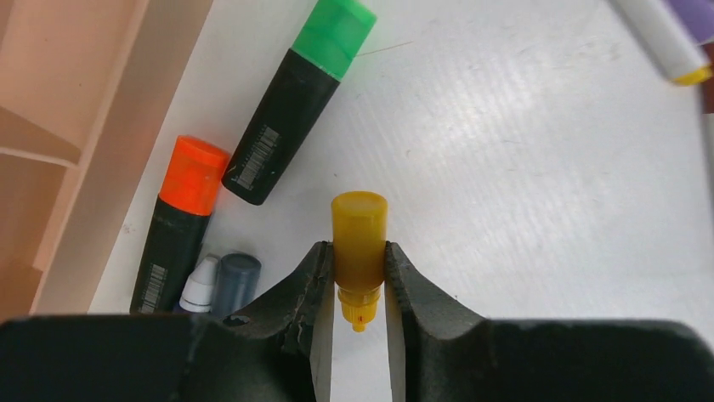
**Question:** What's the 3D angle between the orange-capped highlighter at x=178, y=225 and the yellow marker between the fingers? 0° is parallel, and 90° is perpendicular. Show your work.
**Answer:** Ends: upper x=203, y=141; lower x=151, y=315
Axis, lower to upper (right, down, forward): x=0.38, y=-0.89, z=-0.23
Other ends: upper x=357, y=191; lower x=363, y=331
Other axis, lower to upper: x=-0.04, y=-0.86, z=-0.50
Result: 29 degrees

